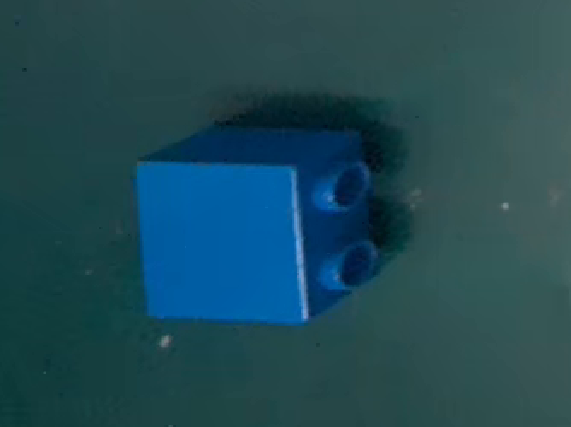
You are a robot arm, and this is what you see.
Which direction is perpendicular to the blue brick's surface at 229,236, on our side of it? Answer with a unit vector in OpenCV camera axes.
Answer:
(-0.70, 0.35, -0.62)
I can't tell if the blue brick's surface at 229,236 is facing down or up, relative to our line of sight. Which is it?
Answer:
down
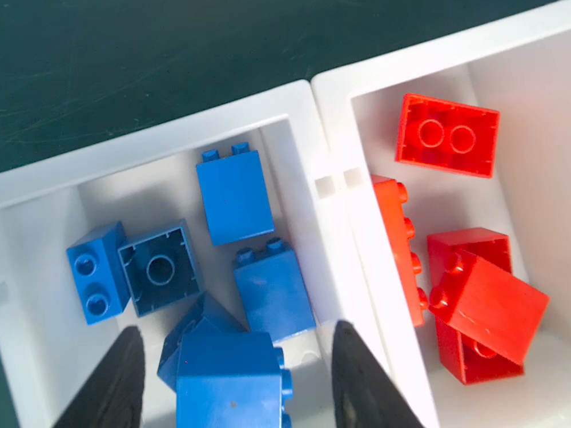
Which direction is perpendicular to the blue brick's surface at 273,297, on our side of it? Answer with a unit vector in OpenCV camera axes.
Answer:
(0.14, 0.23, -0.96)
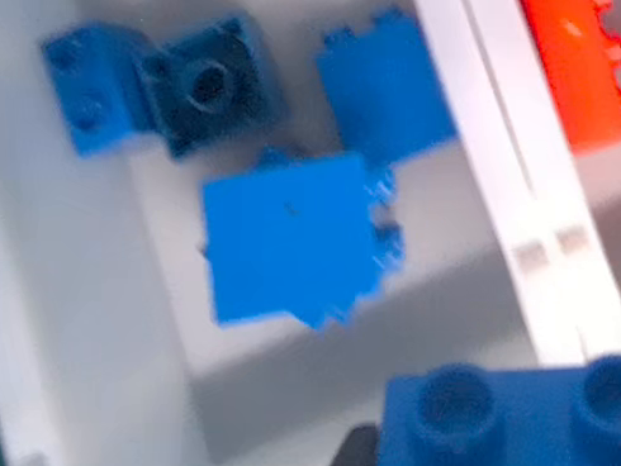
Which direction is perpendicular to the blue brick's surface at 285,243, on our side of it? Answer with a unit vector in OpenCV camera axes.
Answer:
(-0.19, 0.18, -0.97)
